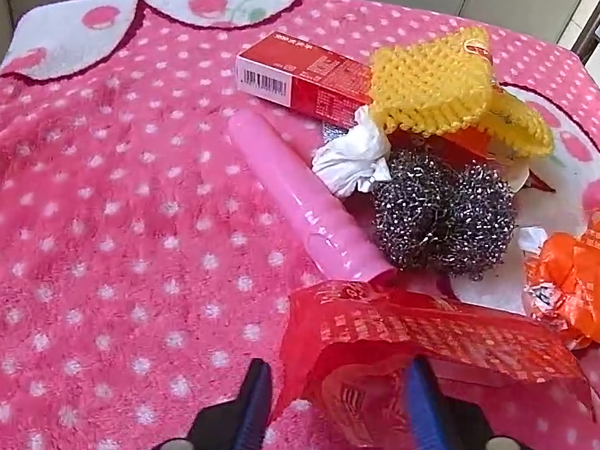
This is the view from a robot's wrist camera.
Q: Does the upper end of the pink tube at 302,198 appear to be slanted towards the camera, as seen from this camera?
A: no
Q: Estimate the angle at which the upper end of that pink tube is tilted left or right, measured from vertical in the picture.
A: 36° left
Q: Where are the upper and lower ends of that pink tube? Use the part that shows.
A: 238,110 and 366,288
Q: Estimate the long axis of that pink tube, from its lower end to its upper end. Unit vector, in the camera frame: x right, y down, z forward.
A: x=-0.48, y=-0.70, z=0.52
